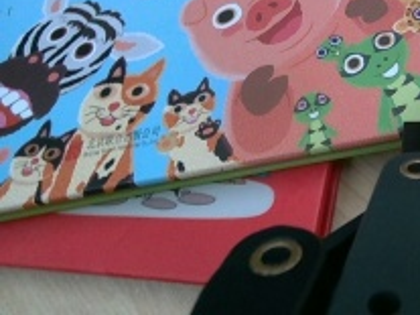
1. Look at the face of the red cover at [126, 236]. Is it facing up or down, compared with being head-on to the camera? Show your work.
Normal (right, down, forward): [-0.57, -0.26, -0.78]
Result: up
